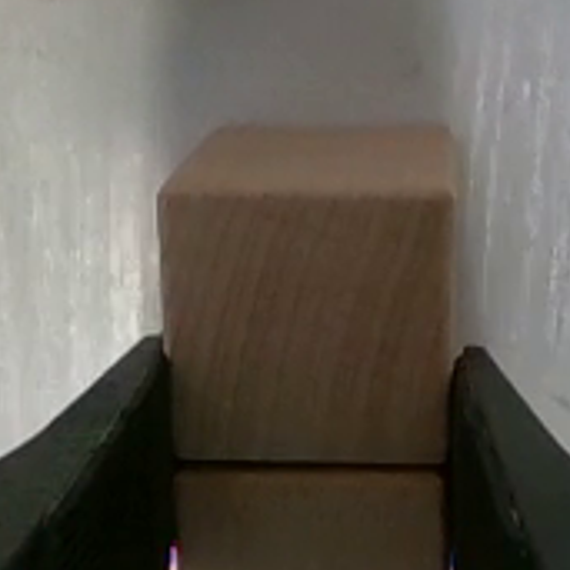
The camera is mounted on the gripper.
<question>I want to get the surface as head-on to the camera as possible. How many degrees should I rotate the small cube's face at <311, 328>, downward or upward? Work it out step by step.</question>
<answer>Normal (right, down, forward): [-0.12, 0.31, -0.94]
Result: turn it 20 deg upward</answer>
